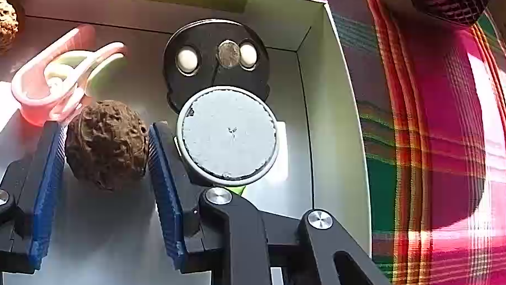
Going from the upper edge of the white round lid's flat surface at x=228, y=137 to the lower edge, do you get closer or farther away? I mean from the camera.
closer
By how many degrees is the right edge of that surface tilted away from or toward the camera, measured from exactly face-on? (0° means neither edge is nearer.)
18° away from the camera
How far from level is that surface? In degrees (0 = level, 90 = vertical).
3°
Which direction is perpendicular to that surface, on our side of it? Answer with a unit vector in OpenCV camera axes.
[0.35, -0.36, -0.87]
